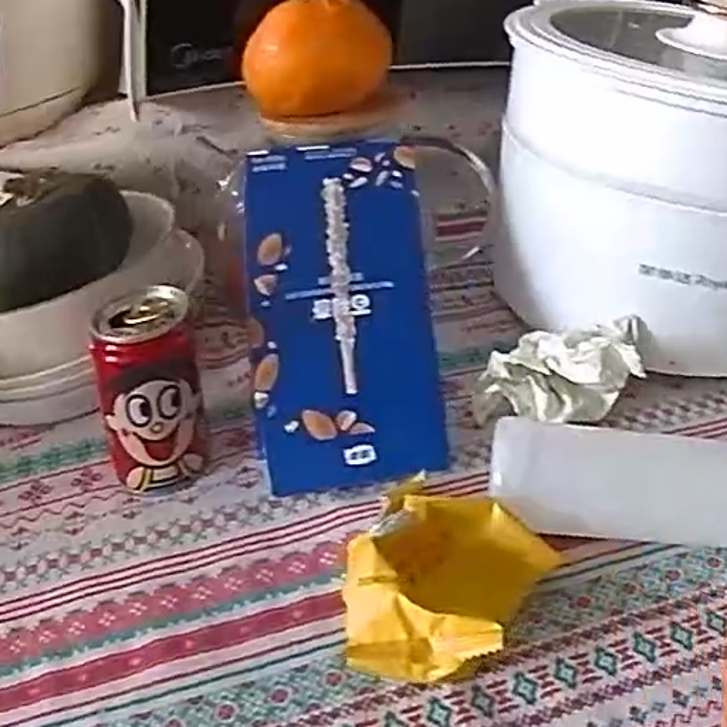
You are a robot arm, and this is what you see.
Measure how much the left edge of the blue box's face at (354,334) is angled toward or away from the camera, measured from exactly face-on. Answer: 4 degrees toward
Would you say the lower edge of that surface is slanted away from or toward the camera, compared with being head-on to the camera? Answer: toward
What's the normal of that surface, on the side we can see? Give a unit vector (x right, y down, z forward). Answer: [0.08, -0.33, -0.94]
